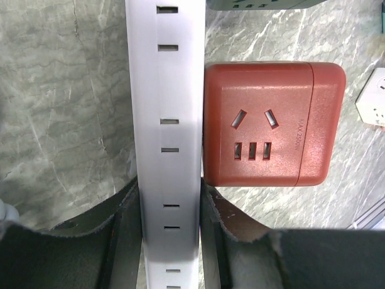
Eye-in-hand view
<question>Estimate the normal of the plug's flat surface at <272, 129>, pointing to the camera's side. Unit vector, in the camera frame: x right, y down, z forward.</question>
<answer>(0.04, 0.31, -0.95)</answer>
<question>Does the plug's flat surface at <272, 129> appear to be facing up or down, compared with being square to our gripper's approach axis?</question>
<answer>up</answer>
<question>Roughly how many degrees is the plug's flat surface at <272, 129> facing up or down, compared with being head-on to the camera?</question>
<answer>16° down</answer>
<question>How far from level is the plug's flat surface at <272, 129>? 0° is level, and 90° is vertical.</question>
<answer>33°</answer>
